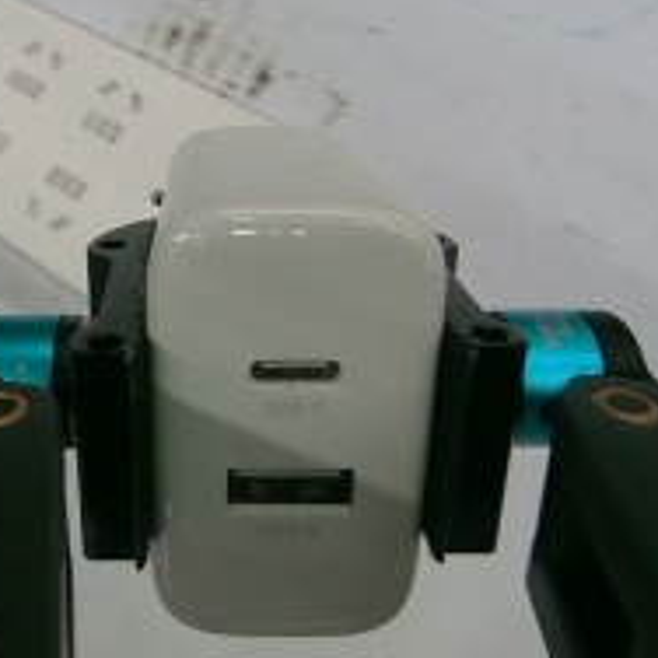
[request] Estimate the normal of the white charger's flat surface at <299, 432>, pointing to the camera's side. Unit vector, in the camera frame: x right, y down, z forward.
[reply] x=0.16, y=0.36, z=-0.92
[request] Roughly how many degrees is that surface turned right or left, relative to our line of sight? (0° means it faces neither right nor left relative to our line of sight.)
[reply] 8° right
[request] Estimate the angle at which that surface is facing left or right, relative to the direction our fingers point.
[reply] 1° left
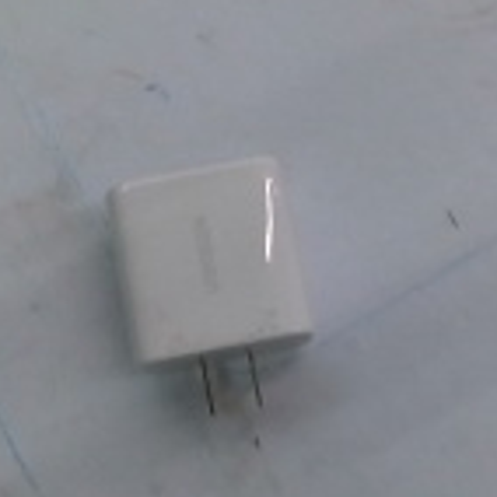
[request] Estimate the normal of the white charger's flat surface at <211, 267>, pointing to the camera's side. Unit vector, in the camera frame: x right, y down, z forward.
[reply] x=-0.01, y=-0.31, z=-0.95
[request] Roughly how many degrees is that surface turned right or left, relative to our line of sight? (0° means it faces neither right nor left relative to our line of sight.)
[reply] 3° left
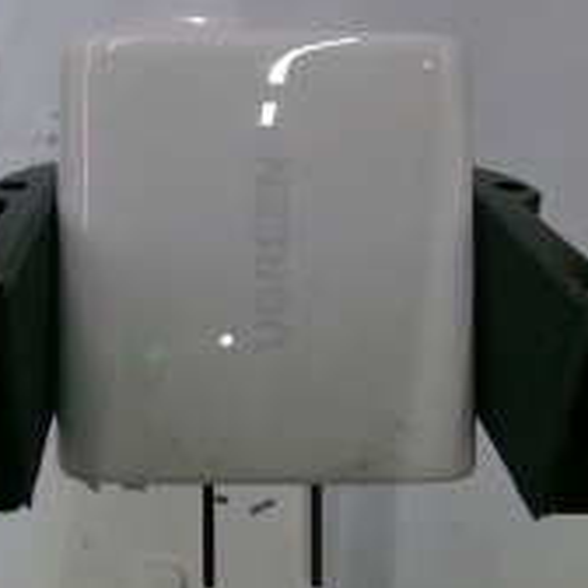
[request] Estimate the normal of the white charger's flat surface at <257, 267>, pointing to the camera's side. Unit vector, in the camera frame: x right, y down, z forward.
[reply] x=0.11, y=0.06, z=-0.99
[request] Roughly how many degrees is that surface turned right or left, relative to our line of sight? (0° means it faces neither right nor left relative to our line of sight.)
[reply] 4° right
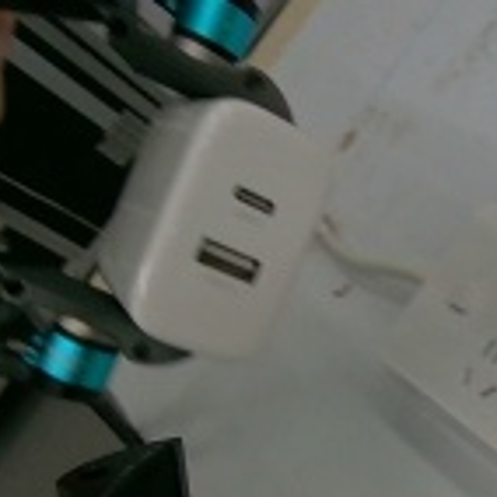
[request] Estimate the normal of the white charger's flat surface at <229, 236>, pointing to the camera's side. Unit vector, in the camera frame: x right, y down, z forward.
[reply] x=0.21, y=0.05, z=-0.98
